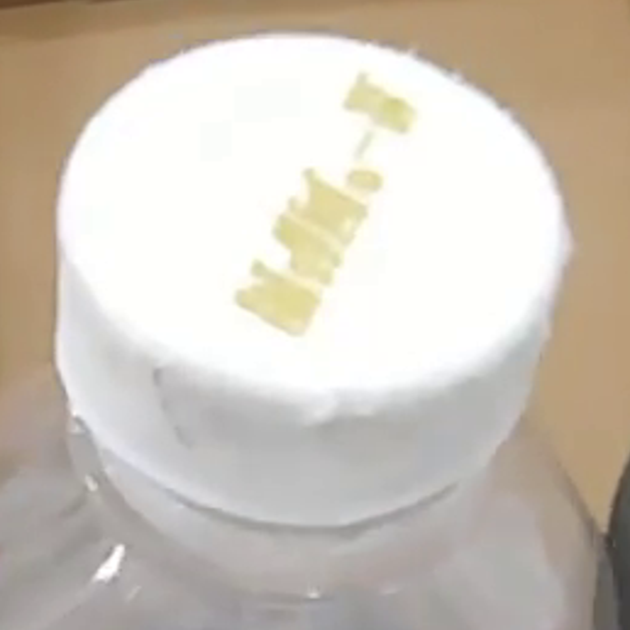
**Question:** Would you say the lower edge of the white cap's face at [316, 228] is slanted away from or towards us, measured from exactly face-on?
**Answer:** Towards us

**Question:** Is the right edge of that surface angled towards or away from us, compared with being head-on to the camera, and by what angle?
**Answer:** 7 degrees away from us

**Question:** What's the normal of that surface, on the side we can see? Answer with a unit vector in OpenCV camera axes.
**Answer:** (0.10, -0.59, -0.80)

